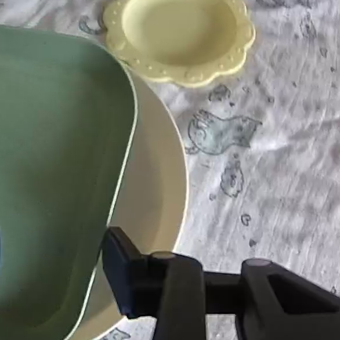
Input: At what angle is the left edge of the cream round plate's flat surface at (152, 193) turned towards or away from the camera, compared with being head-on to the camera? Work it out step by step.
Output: Normal (right, down, forward): [0.00, -0.44, -0.90]
Result: away by 2 deg
